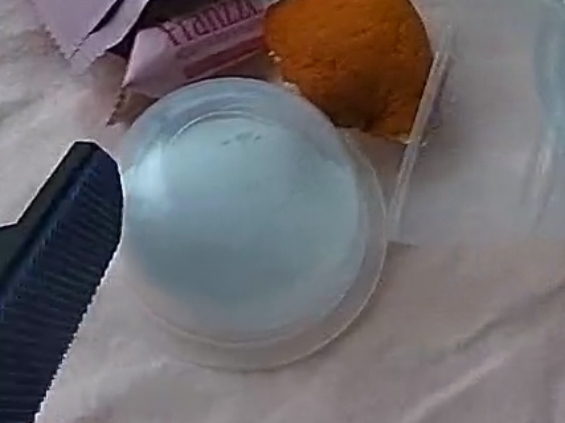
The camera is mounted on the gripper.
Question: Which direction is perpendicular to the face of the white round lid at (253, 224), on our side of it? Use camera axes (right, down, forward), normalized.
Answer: (0.31, 0.27, -0.91)

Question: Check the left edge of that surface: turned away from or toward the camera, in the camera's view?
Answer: toward

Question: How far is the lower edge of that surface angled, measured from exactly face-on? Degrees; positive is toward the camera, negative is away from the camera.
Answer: -17

